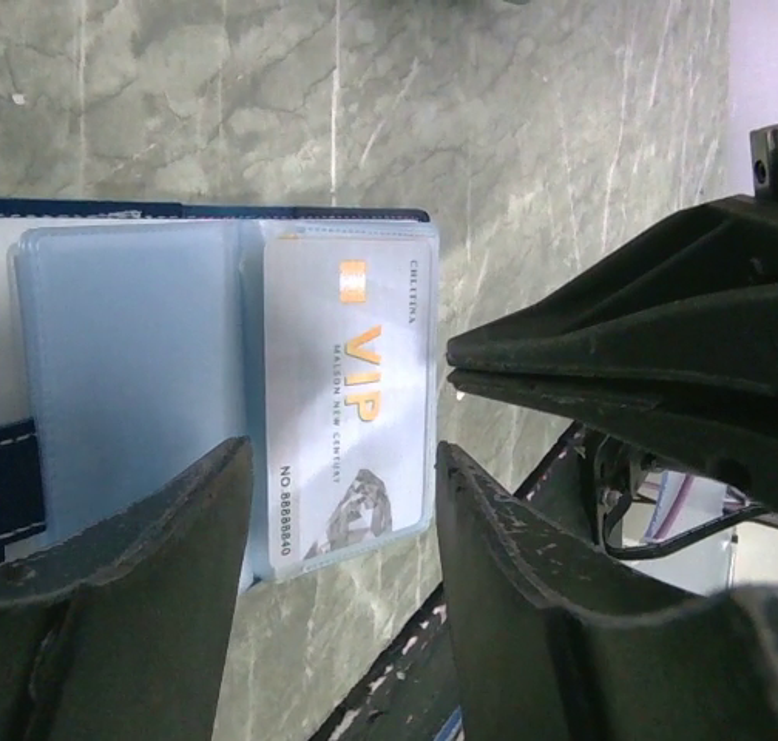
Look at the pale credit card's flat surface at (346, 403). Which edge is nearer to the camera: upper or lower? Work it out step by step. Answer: Normal (right, down, forward): x=0.71, y=0.16, z=-0.69
Result: the upper edge
